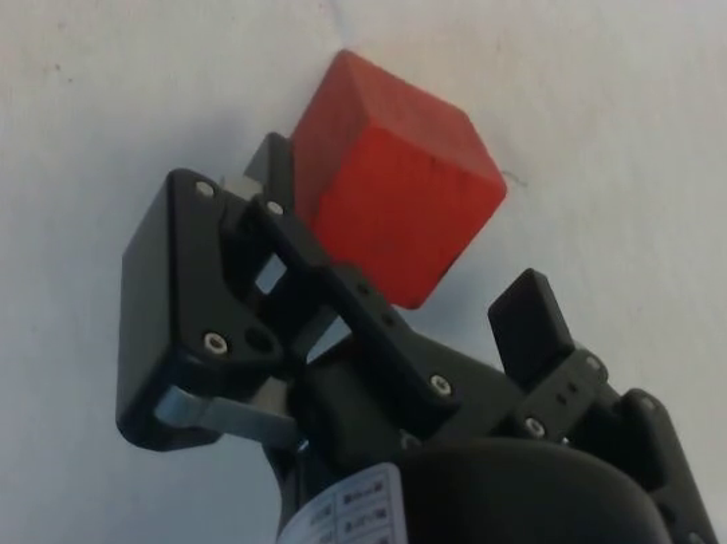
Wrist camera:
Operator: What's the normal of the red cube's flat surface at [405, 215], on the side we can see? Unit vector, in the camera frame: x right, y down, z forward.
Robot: x=0.18, y=0.58, z=-0.80
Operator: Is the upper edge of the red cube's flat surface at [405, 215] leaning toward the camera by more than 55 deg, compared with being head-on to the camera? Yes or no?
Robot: No.
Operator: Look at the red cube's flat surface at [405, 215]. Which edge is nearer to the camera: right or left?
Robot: The left edge.
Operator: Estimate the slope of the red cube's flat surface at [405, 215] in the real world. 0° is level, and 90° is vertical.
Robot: 1 deg.
